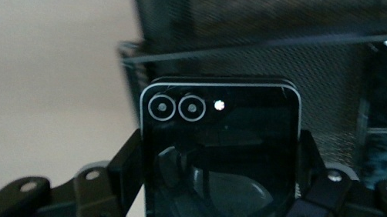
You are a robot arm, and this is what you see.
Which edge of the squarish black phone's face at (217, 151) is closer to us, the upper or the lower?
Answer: the upper edge
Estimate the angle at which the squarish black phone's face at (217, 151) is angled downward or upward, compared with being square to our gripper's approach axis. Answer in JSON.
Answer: {"direction": "up", "degrees": 1}
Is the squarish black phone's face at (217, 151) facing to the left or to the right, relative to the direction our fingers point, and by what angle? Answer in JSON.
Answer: {"direction": "right", "degrees": 1}
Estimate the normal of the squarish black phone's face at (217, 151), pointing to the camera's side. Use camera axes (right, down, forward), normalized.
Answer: x=-0.14, y=0.34, z=-0.93
